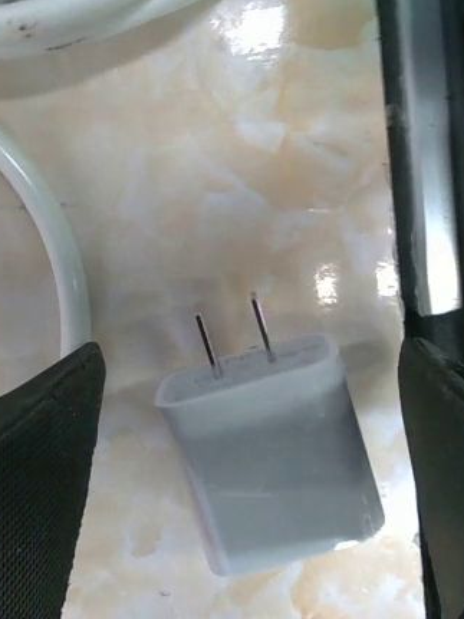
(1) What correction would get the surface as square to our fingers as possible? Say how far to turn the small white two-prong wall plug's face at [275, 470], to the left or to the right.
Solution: turn it left by 1°
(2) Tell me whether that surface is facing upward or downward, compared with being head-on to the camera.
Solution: down
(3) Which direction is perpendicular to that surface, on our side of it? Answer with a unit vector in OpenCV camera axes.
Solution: [-0.02, 0.24, -0.97]
